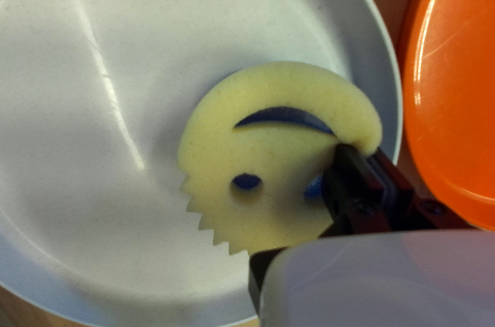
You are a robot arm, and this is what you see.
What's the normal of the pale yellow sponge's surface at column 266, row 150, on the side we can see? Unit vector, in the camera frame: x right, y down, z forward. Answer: x=-0.02, y=0.43, z=-0.90
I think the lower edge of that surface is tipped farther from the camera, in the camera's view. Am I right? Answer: yes
